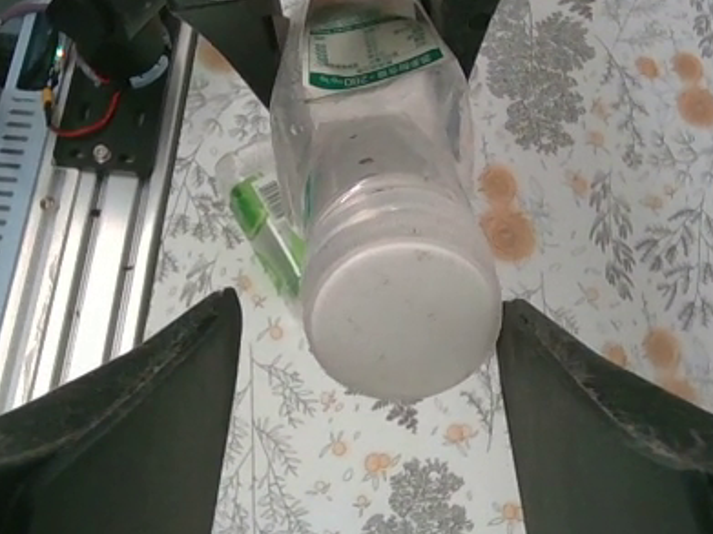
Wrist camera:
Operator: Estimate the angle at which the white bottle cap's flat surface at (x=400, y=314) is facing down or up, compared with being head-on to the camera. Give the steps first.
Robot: Normal (right, down, forward): [0.02, 0.44, -0.90]
Result: Down by 30°
